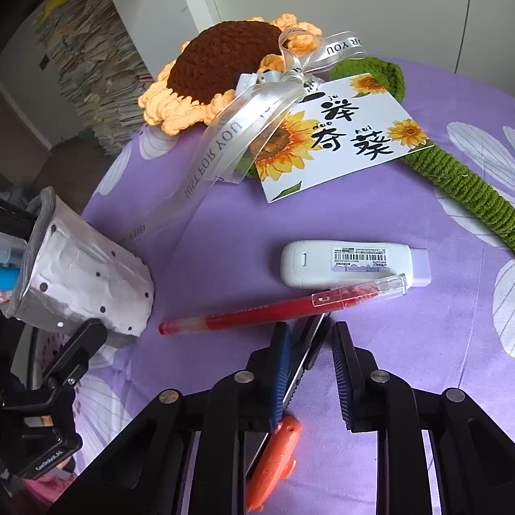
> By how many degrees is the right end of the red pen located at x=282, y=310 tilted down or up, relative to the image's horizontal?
up by 11 degrees
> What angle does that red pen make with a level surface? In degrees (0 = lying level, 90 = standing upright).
6 degrees
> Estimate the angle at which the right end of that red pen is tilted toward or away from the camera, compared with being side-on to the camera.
toward the camera by 22 degrees
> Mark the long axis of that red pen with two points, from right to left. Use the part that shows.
x=406, y=282 and x=158, y=331
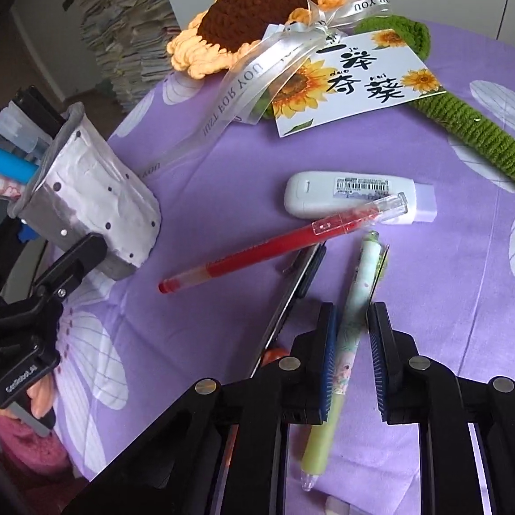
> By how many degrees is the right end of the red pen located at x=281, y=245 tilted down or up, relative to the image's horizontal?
up by 20 degrees
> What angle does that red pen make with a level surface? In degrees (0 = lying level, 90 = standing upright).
8 degrees
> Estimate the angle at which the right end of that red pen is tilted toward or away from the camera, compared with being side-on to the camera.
toward the camera by 22 degrees
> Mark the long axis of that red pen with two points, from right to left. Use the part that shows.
x=406, y=201 and x=159, y=290
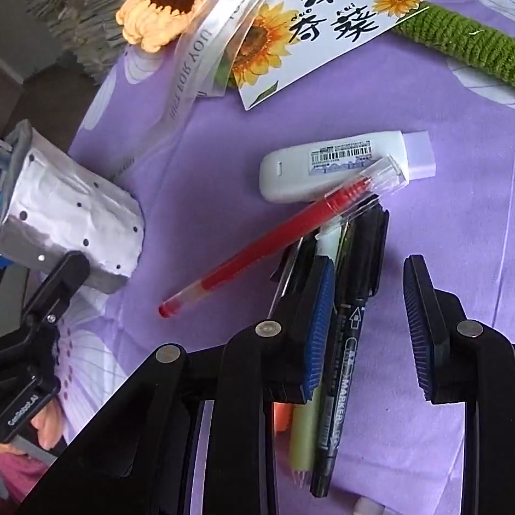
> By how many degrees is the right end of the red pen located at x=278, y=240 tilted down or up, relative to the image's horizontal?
up by 31 degrees
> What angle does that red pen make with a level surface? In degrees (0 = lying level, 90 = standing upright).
7 degrees
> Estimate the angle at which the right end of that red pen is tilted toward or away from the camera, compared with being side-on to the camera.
toward the camera by 29 degrees
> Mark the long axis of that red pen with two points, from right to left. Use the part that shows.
x=399, y=166 and x=159, y=312
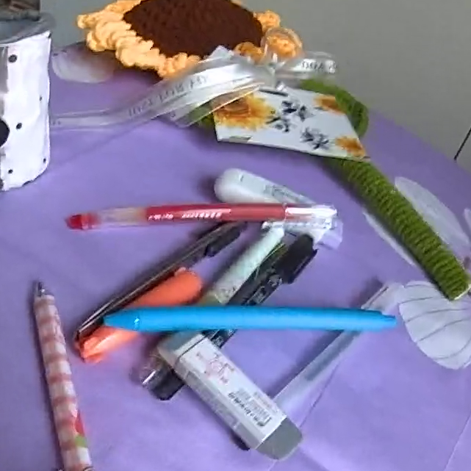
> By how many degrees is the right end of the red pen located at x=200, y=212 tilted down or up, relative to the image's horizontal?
up by 1 degree
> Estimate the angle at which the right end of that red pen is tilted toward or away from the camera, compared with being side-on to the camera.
away from the camera by 9 degrees
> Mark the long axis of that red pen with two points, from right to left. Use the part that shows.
x=334, y=215 and x=66, y=222
